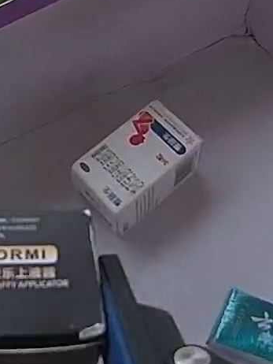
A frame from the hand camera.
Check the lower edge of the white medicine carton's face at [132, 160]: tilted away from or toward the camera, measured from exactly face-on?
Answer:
toward the camera
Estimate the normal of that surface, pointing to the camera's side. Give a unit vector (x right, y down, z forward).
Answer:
x=-0.03, y=-0.40, z=-0.92
